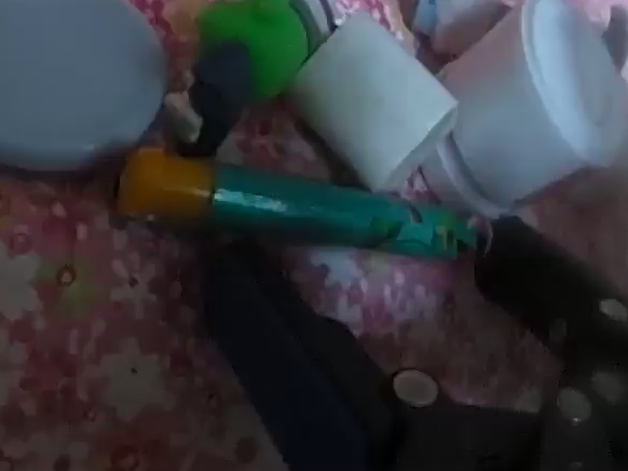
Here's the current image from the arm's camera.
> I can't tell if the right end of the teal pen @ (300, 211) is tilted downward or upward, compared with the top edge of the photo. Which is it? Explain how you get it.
Ends: right (479, 238); left (119, 179)
Result: Downward
